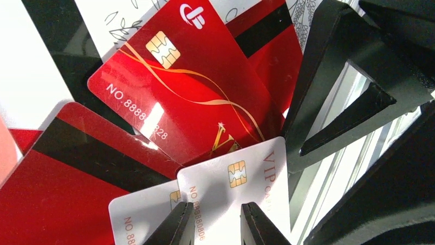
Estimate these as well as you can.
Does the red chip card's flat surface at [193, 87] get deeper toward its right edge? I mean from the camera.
Yes

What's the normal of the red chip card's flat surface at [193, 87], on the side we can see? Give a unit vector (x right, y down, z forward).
(0.56, 0.12, -0.82)

